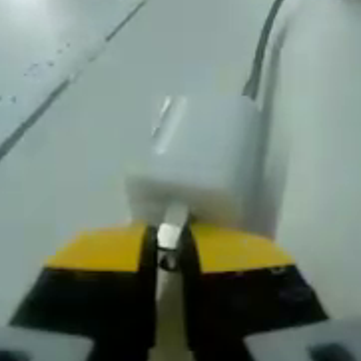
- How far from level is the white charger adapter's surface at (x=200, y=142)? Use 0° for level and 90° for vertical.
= 14 degrees
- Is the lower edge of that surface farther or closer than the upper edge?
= closer
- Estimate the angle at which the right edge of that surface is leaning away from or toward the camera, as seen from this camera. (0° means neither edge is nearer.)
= away from the camera by 2 degrees
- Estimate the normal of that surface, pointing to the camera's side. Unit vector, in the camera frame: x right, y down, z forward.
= (-0.01, -0.62, -0.79)
